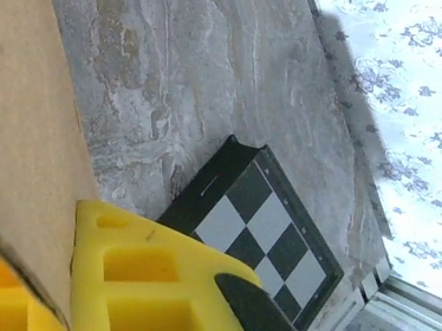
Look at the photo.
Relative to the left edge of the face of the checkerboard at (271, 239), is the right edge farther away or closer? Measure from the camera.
Farther away
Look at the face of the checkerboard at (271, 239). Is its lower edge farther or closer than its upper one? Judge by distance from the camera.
Farther
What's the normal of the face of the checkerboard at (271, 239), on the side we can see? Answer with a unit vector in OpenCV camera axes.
x=0.67, y=0.24, z=-0.70
